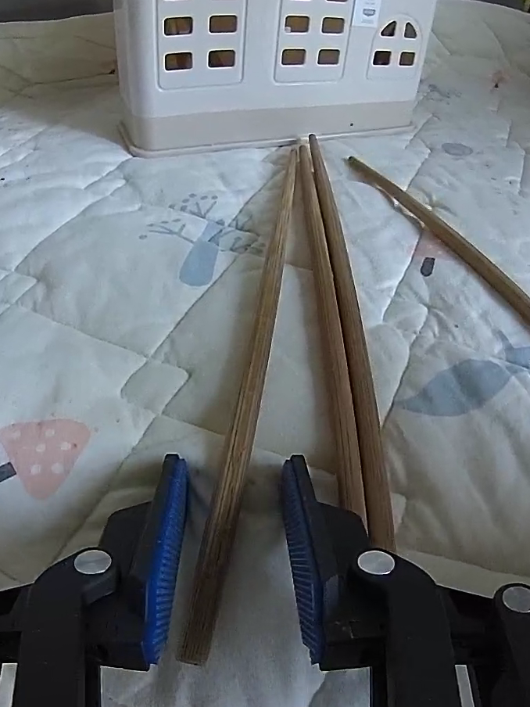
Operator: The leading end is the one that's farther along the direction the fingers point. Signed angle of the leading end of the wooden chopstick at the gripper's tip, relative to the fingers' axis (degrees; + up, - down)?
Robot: 34
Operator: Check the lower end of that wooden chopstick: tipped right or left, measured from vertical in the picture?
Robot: left
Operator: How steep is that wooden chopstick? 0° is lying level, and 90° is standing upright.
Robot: 1°
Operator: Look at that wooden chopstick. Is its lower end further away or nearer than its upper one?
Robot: nearer
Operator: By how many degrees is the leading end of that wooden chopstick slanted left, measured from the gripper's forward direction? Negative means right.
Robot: -13
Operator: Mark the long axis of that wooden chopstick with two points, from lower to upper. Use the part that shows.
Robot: <191, 664> and <297, 151>
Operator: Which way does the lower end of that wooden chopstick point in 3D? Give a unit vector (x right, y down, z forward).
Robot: (-0.14, 0.75, -0.65)
